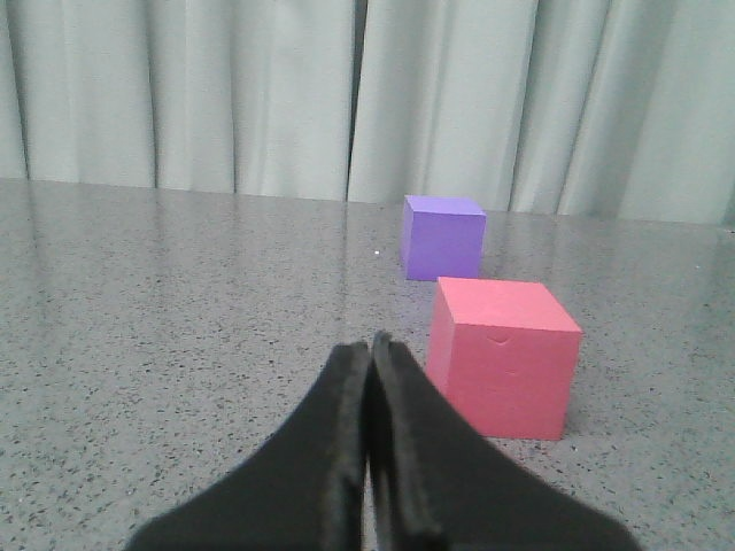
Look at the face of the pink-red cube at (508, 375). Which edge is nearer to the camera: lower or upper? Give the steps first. Normal (right, down, forward): (-0.01, 0.36, -0.93)
Result: upper
